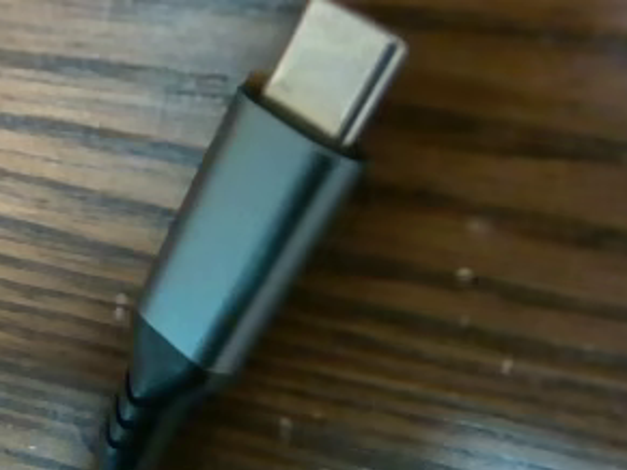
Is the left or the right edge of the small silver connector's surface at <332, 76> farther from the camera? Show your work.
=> Normal (right, down, forward): x=-0.18, y=0.21, z=-0.96
Result: the left edge
